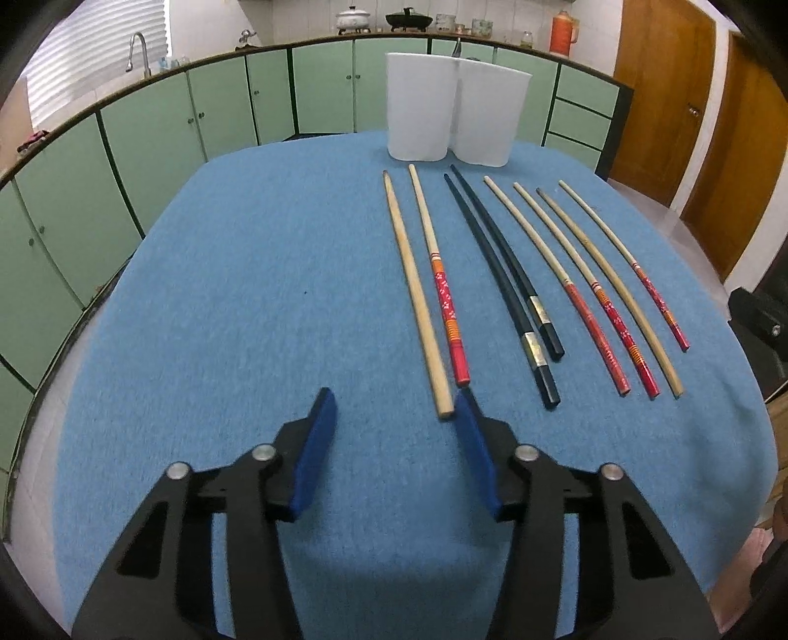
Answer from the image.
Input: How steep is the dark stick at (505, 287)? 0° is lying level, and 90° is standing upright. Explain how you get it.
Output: Ends: upper (444, 174); lower (553, 407)
Axis, lower to upper (right, down, forward): x=-0.09, y=-0.76, z=0.64
Up: x=0.02, y=-0.64, z=-0.77
Result: 1 degree
